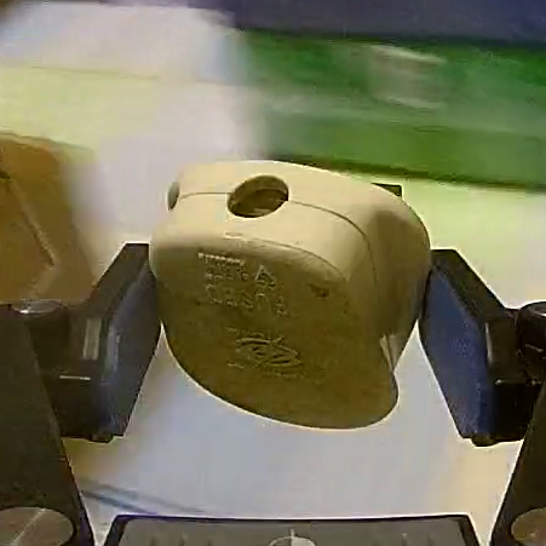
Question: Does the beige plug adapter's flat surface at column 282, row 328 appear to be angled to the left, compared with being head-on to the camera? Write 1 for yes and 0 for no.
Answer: 1

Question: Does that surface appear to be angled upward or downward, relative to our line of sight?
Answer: Down

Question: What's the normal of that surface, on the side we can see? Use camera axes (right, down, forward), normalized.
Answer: (-0.34, 0.57, -0.75)

